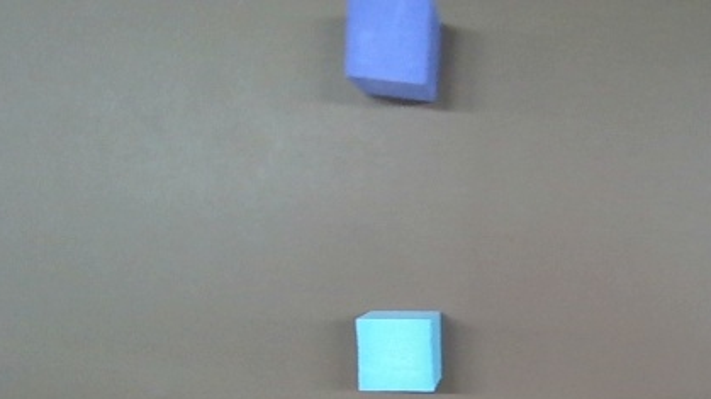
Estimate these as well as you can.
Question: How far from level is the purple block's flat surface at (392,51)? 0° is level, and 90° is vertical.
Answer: 3°

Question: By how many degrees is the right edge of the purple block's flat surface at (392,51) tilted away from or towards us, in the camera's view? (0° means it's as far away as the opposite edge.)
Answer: 7° towards

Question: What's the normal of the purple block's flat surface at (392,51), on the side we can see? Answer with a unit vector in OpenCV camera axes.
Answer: (-0.18, -0.03, -0.98)

